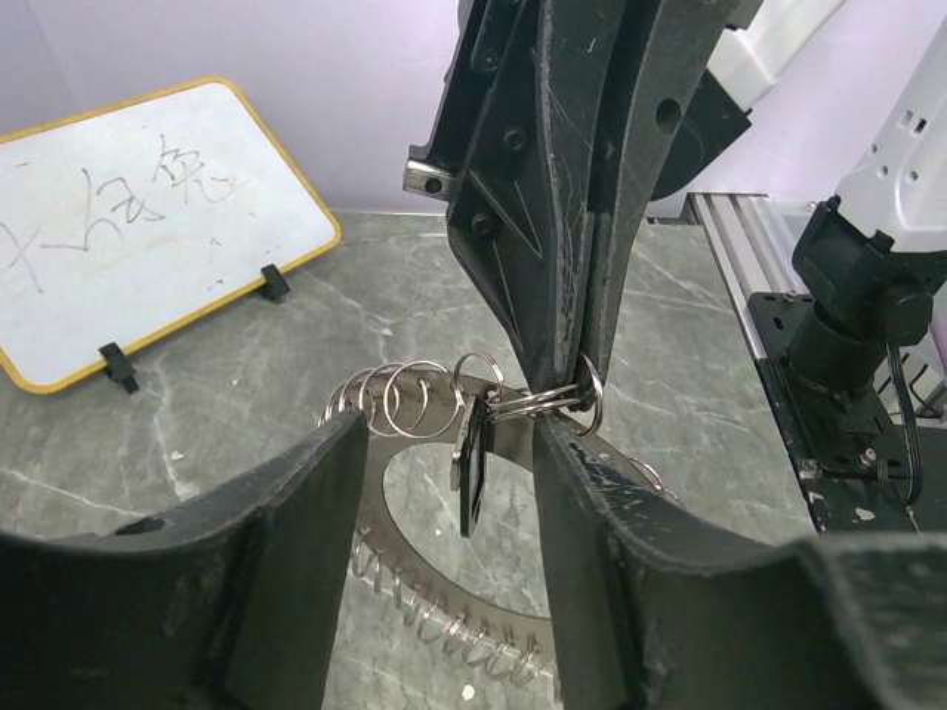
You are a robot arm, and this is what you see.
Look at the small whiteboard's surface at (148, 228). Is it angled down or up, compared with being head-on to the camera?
up
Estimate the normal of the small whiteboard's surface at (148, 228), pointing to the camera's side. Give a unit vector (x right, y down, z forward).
[0.41, -0.32, -0.85]
